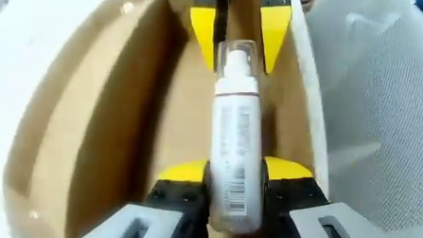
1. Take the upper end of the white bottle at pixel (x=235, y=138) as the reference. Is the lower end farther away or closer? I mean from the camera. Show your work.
Ends: lower (x=233, y=233); upper (x=237, y=40)
Axis, upper to lower (right, down, forward): (-0.07, 0.96, -0.28)
Result: Closer.
